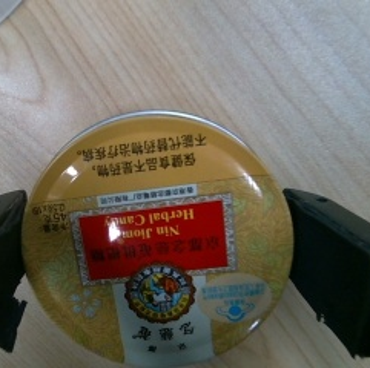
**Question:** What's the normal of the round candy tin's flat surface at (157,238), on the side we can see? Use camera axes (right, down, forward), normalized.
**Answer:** x=0.09, y=0.20, z=-0.98

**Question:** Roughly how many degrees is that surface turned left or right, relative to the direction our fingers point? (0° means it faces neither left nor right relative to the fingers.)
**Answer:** 5 deg left.

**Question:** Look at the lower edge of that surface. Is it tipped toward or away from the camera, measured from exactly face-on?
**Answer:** Away.

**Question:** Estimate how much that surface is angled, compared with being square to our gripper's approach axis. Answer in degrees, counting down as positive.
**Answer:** -7

